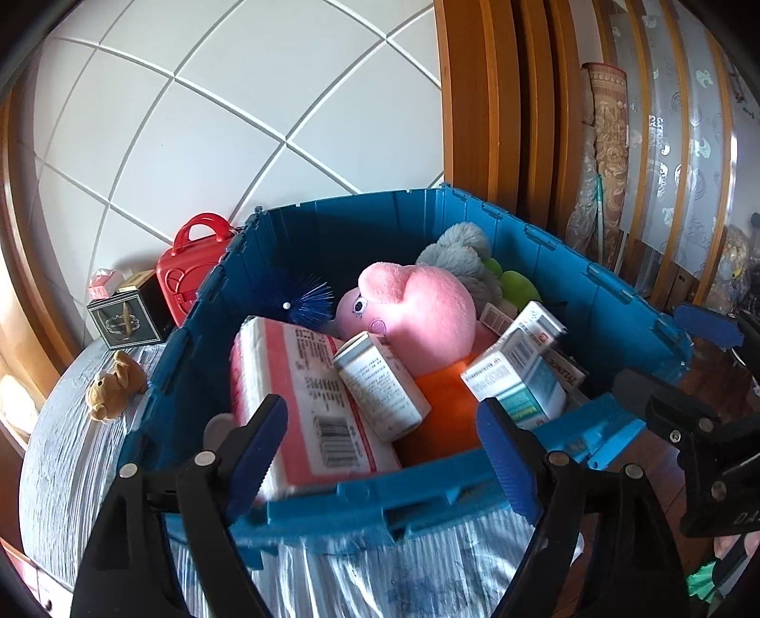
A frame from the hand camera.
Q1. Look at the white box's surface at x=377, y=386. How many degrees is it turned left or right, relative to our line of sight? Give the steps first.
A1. Normal (right, down, forward): (-0.34, -0.14, -0.93)
Result: 21 degrees left

